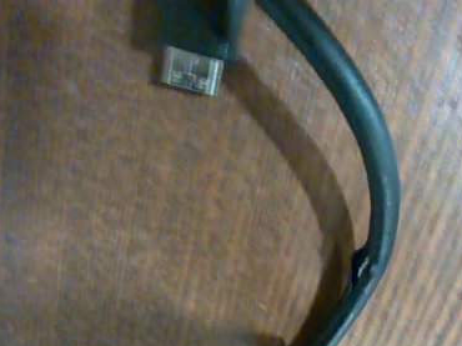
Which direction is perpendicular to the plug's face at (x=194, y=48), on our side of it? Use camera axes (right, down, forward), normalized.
x=-0.17, y=0.21, z=-0.96
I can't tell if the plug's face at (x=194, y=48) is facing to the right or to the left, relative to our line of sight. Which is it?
Left.
